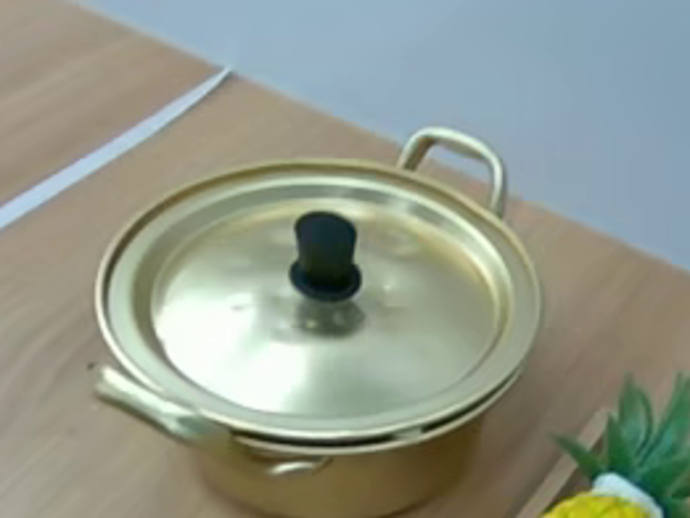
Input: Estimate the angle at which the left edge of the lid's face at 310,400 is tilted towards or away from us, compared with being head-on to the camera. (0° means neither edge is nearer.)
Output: 5 degrees away.
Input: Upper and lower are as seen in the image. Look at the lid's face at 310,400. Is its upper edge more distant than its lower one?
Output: Yes.
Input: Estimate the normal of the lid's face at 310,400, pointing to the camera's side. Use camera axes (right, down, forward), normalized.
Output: (-0.03, -0.79, -0.61)
